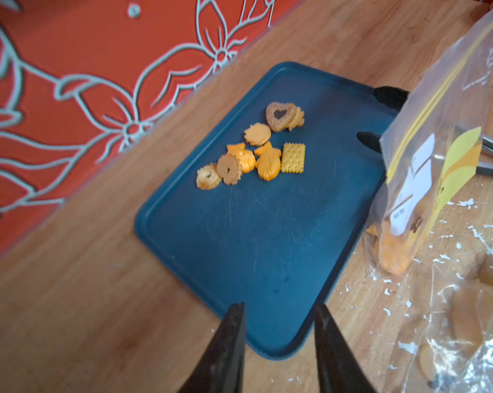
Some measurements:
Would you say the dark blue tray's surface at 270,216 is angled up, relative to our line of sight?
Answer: Yes.
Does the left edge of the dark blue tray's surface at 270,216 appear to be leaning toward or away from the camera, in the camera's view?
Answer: Away.
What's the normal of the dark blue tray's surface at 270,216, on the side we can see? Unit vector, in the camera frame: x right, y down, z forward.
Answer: x=-0.26, y=-0.46, z=-0.85
